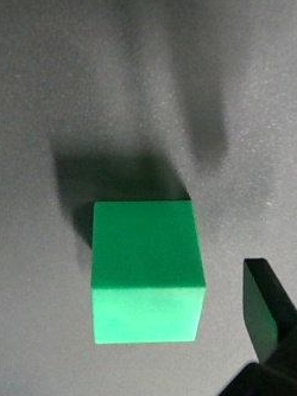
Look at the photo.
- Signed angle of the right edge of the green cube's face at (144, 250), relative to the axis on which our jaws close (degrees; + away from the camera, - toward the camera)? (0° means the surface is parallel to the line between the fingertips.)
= 2
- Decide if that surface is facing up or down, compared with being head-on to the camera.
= up
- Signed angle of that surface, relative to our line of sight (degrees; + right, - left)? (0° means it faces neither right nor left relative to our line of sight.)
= 2
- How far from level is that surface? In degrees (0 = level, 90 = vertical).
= 89°
